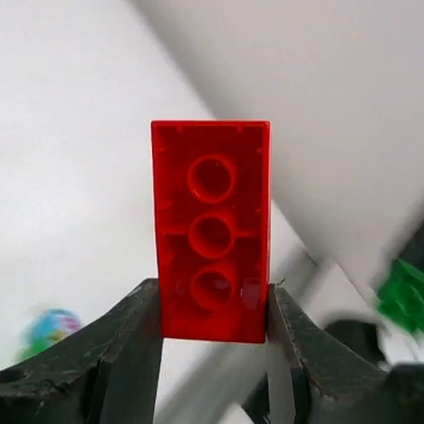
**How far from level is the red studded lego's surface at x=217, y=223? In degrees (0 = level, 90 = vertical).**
65 deg

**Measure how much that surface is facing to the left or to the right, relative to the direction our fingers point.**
To the left by 6 deg

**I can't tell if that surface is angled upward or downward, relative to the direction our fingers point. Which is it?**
Upward

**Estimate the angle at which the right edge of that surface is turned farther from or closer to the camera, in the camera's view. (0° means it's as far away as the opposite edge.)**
Closer to the camera by 7 deg

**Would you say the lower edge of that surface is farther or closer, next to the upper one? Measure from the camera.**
Farther

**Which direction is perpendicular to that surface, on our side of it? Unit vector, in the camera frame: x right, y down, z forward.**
[-0.13, 0.18, -0.97]

